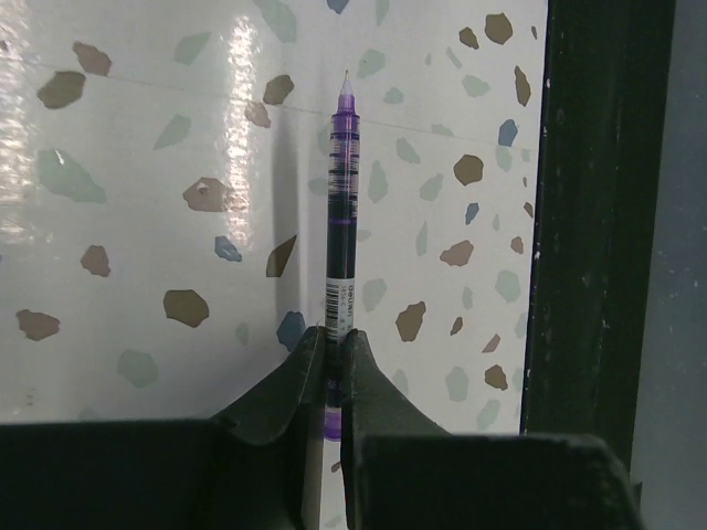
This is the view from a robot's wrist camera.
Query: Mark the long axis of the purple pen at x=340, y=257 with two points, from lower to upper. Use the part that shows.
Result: x=331, y=440 and x=348, y=71
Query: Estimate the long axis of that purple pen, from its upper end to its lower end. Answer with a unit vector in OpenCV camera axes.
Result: x=-0.05, y=1.00, z=0.08
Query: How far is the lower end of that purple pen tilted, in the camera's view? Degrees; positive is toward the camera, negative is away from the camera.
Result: -5
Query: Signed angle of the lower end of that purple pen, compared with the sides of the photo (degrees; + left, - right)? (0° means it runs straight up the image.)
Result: 3
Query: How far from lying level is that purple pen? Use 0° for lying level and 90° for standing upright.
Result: 1°.
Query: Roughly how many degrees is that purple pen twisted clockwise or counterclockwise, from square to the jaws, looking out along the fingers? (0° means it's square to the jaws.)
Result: Clockwise by 3°.
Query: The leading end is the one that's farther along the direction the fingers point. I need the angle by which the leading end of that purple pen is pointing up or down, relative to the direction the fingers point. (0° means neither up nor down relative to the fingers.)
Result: Up by 47°.
